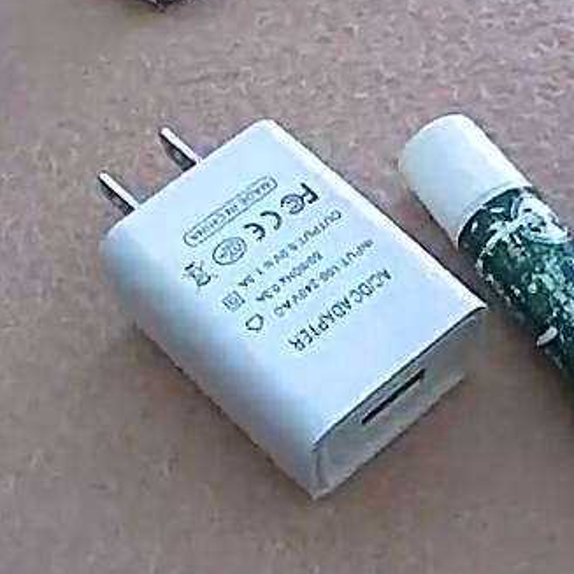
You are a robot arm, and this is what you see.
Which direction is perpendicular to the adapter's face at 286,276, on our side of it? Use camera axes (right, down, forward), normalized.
[-0.07, -0.51, -0.85]
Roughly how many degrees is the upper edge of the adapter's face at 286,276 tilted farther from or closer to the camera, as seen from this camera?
farther by 32°
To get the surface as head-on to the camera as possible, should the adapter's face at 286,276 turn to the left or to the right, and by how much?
turn it right by 5°
